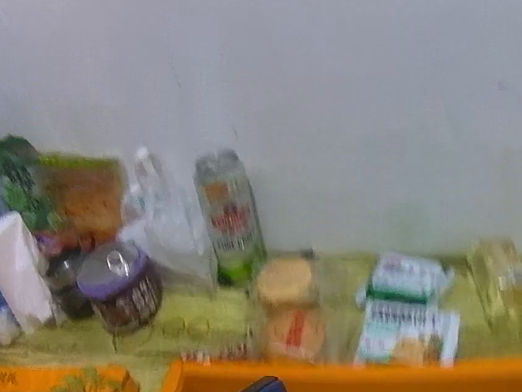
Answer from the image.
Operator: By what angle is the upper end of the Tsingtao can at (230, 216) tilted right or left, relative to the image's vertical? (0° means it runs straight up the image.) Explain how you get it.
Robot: Ends: upper (217, 150); lower (246, 282)
Result: left by 12 degrees
